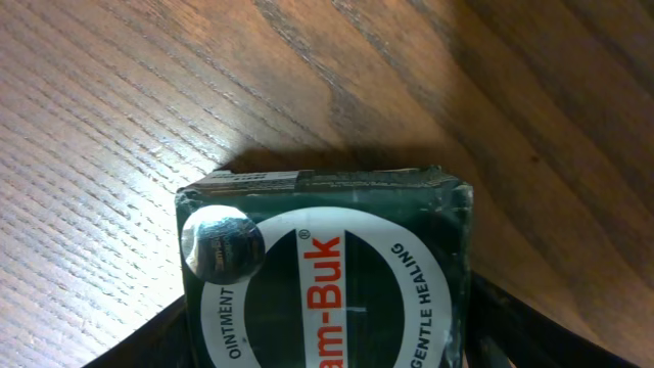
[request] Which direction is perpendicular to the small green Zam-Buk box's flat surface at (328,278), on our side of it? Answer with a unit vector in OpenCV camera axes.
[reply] [0.00, 0.21, -0.98]
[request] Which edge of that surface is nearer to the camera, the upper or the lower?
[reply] The upper edge
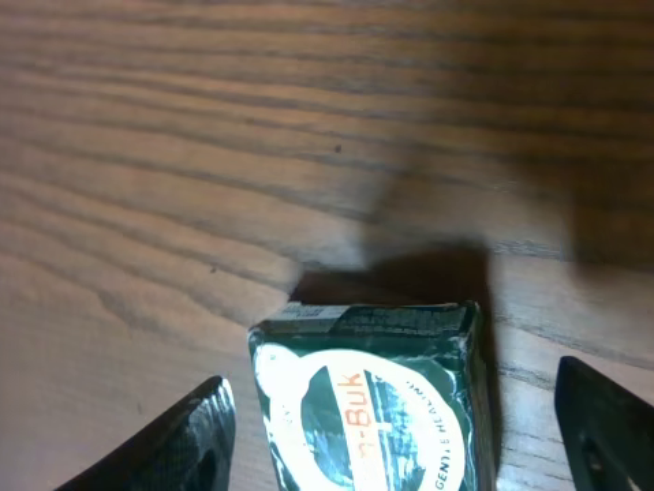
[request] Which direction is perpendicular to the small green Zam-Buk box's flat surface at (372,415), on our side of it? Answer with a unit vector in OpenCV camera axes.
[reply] [-0.39, 0.23, -0.89]
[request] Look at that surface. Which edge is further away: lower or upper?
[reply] The lower edge
